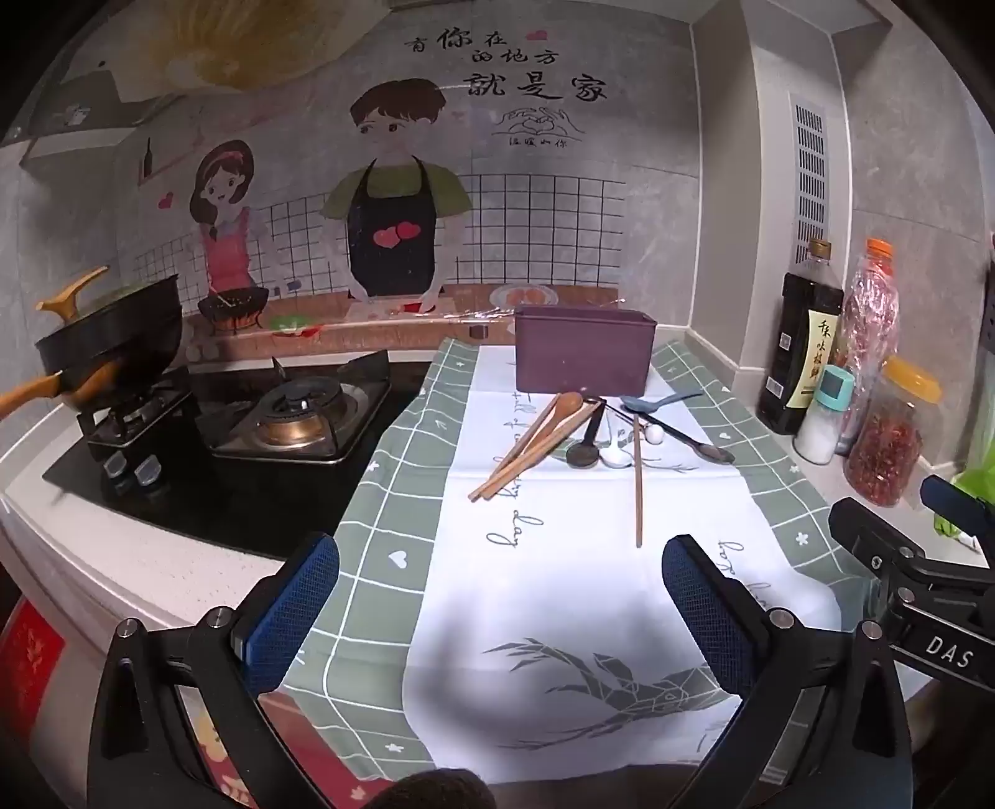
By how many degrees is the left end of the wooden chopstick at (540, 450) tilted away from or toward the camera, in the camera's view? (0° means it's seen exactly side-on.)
49 degrees toward
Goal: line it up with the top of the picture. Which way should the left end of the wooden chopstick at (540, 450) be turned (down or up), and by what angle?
Turn it 39 degrees up
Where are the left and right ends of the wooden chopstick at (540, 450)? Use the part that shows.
(481, 496) and (597, 402)
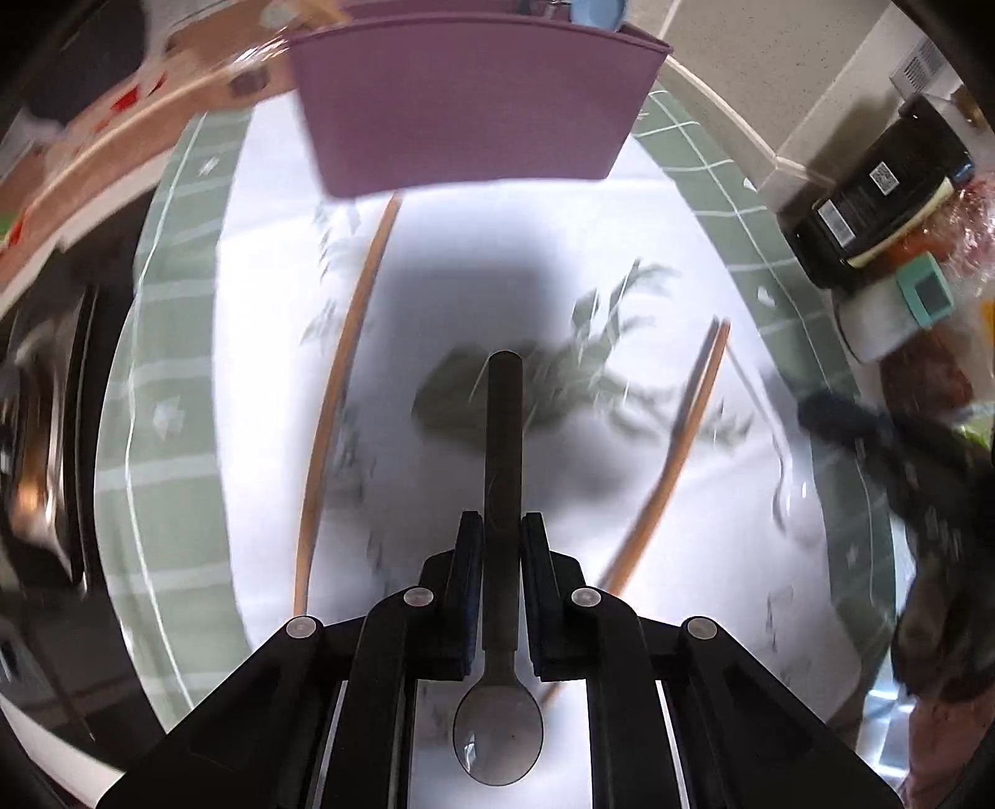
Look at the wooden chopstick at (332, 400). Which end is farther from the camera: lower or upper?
Upper
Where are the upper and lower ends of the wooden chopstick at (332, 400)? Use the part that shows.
(400, 193) and (299, 616)
